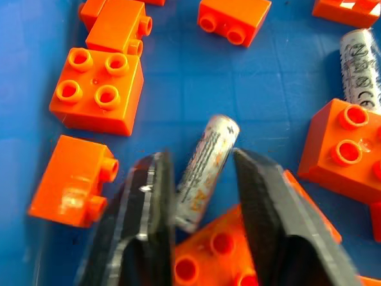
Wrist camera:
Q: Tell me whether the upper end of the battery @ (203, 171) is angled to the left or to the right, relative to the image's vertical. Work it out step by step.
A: Ends: upper (225, 115); lower (181, 229)
Result: to the right
